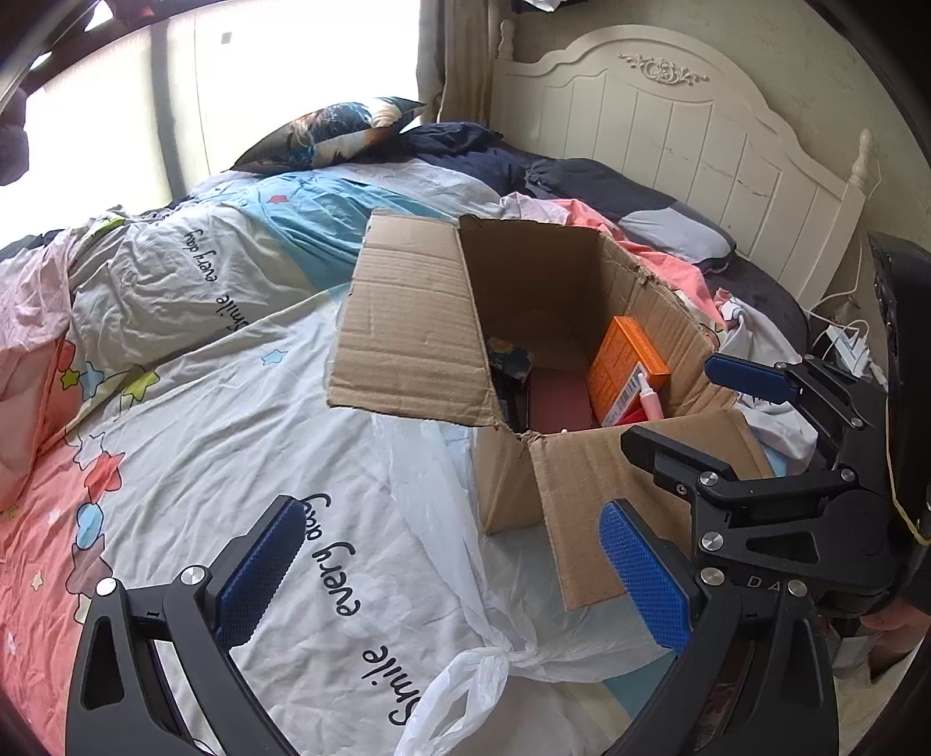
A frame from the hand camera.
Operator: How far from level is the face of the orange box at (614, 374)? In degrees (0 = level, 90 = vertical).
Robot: 87°
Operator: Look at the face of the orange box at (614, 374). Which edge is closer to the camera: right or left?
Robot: The right edge
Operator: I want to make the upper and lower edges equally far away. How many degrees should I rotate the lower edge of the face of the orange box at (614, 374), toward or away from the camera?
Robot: 0°
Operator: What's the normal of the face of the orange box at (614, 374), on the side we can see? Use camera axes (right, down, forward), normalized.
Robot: x=-0.98, y=0.01, z=-0.18
